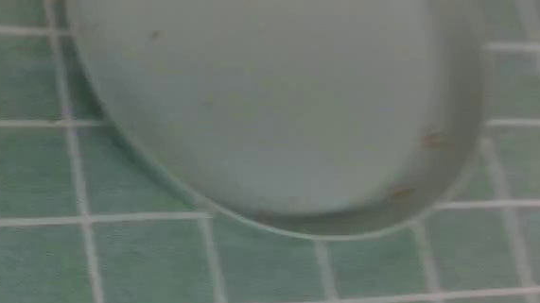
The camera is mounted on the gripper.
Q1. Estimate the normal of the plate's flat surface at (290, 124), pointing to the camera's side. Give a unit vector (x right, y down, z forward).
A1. (0.46, -0.51, -0.73)

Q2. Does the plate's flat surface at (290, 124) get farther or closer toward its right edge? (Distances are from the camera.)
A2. farther

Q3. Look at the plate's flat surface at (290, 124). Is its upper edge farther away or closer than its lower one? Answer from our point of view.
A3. farther away

